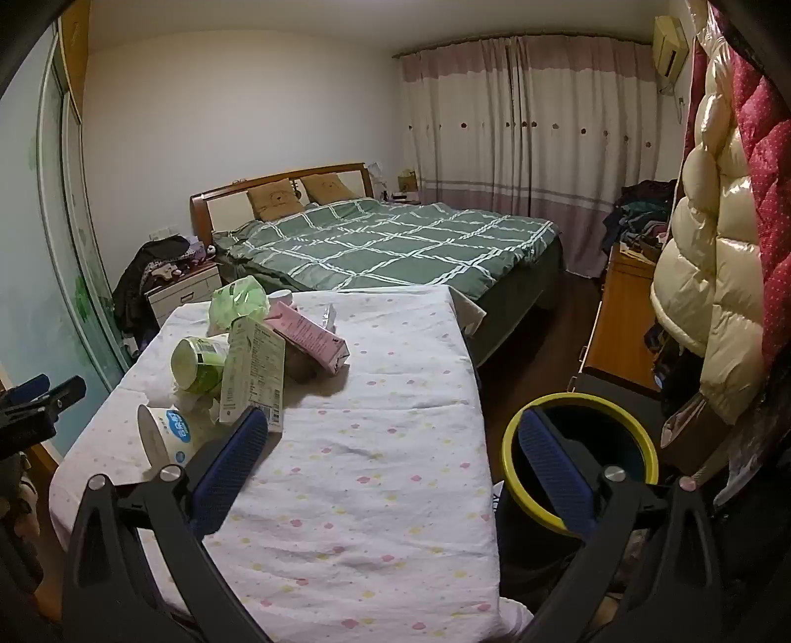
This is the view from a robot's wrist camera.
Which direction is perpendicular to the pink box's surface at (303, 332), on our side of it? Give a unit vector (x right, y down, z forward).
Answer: [-0.01, -0.52, -0.86]
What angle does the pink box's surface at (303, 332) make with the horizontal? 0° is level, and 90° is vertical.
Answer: 29°
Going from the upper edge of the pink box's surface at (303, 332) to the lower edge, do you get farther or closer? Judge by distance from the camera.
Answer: closer
